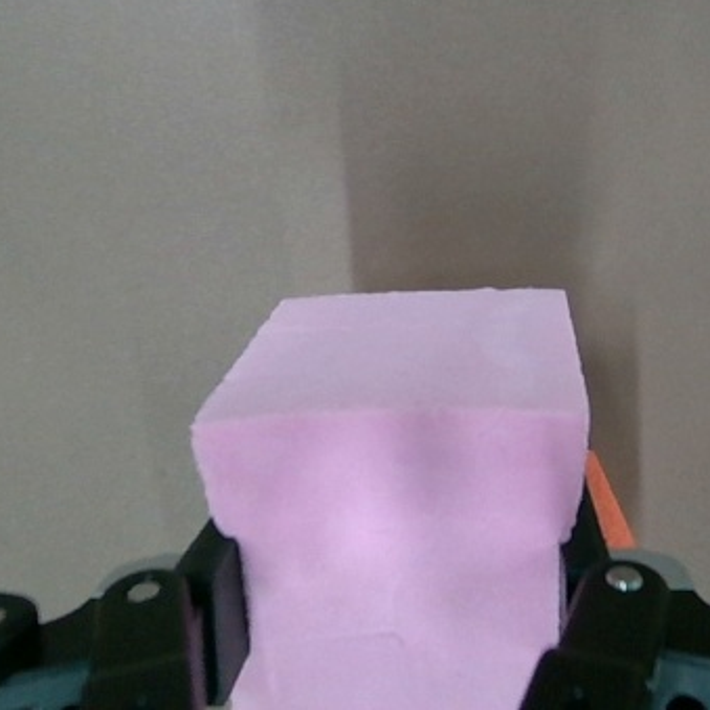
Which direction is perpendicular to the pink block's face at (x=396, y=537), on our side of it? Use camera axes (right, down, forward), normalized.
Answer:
x=-0.14, y=0.35, z=-0.93
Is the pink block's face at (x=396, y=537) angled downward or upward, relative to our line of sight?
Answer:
Down
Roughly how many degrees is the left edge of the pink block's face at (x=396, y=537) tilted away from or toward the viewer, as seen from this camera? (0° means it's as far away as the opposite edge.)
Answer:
6 deg away
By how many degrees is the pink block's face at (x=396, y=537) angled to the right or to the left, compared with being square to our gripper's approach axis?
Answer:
1 deg left
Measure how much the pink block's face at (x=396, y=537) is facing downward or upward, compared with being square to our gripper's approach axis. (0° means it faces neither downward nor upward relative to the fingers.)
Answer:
4 deg down
